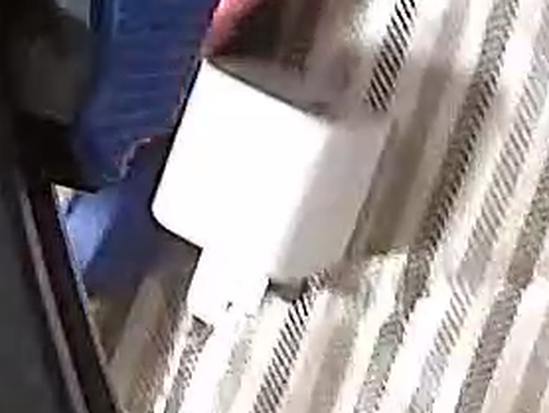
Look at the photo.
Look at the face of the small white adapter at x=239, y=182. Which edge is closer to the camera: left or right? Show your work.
Normal (right, down, forward): (-0.39, 0.15, -0.91)
Result: right

